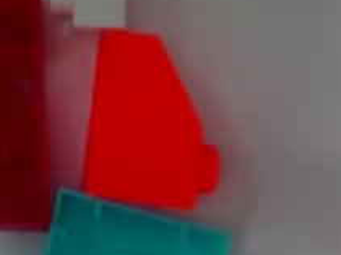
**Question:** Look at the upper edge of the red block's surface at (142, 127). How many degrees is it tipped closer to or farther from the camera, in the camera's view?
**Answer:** closer to the camera by 1°

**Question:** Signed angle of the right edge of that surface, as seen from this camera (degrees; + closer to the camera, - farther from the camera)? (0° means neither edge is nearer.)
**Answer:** -4

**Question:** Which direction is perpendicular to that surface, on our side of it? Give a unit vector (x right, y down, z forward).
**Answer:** (0.09, 0.02, -1.00)

